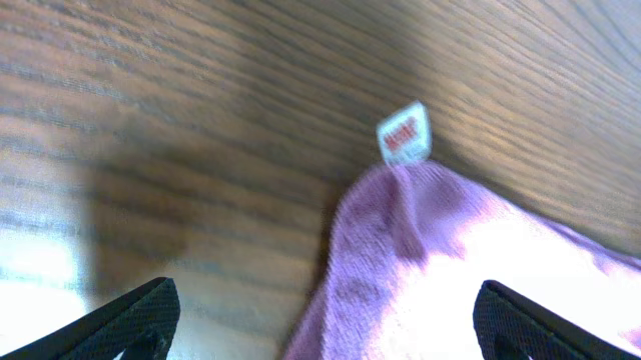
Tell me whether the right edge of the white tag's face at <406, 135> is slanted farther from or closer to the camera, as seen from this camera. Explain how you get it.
Normal (right, down, forward): x=0.41, y=0.03, z=-0.91
Result: Farther
